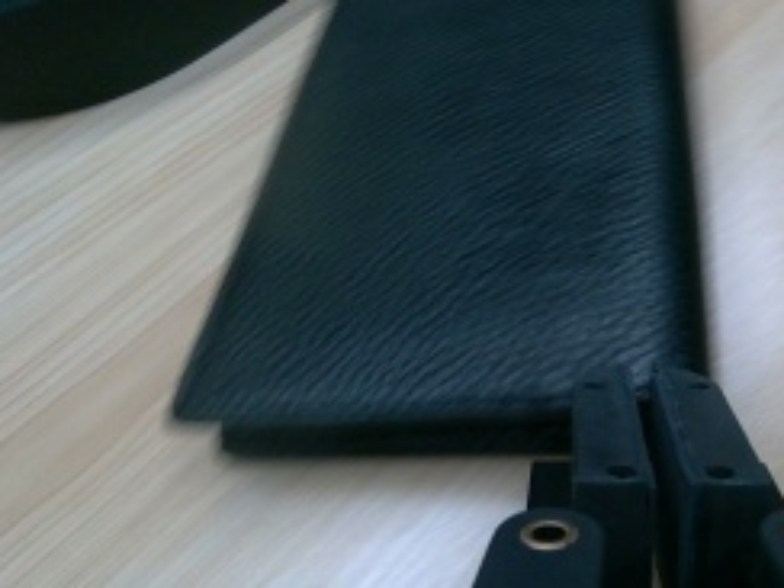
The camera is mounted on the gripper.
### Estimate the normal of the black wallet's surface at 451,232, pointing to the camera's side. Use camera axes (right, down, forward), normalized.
(-0.34, -0.60, -0.73)

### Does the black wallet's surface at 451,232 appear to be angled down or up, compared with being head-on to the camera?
up

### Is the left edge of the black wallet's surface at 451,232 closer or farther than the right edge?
farther

